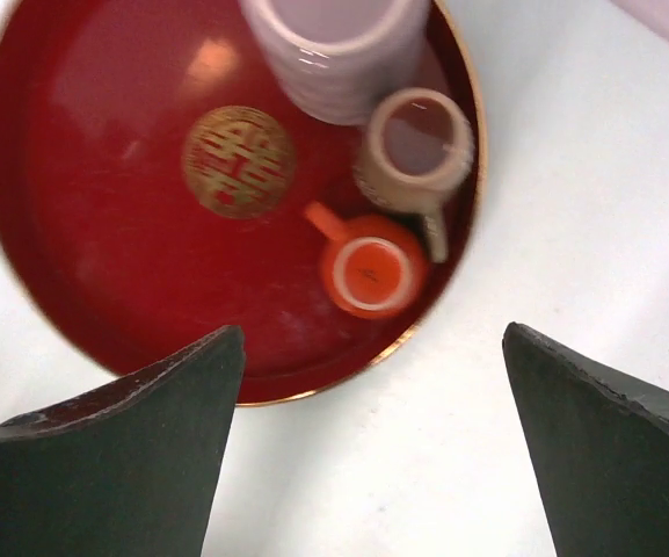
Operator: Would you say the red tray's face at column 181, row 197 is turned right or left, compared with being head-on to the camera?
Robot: Left
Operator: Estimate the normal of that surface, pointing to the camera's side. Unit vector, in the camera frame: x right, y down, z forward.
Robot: (-0.09, 0.08, -0.99)
